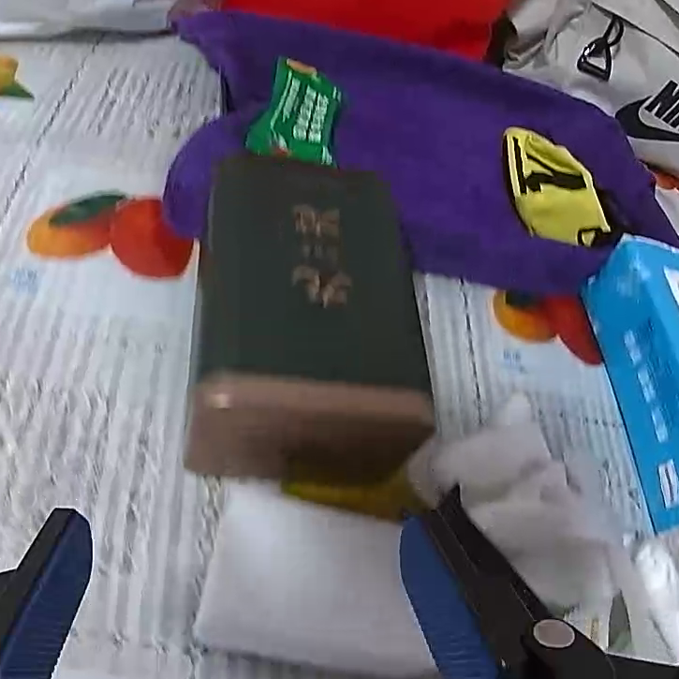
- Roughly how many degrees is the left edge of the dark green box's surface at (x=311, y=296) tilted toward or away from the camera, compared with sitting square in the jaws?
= toward by 8°
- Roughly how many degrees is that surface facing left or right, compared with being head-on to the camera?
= right by 17°
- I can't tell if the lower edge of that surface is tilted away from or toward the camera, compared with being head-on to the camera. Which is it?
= toward
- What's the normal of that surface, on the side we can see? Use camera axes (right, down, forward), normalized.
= x=0.28, y=-0.54, z=-0.79
